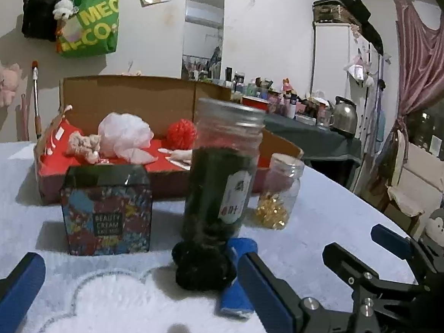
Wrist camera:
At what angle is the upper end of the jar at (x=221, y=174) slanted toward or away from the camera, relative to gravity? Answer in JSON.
{"direction": "away", "degrees": 4}
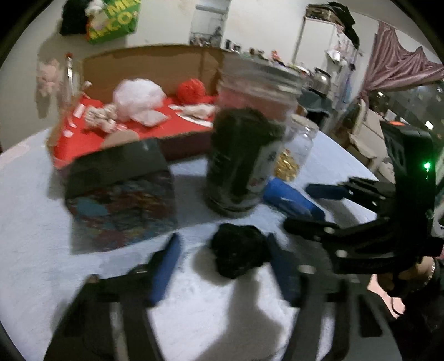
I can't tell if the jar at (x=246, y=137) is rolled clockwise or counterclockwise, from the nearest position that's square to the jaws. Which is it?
clockwise
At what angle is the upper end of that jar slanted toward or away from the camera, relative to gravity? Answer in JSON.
{"direction": "away", "degrees": 3}
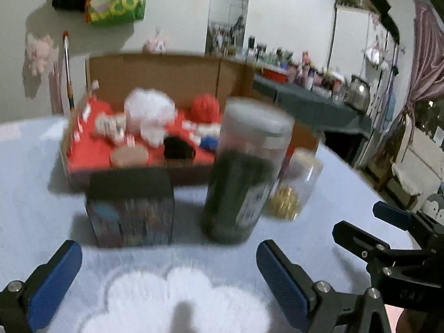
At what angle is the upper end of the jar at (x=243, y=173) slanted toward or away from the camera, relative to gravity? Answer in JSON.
{"direction": "away", "degrees": 4}
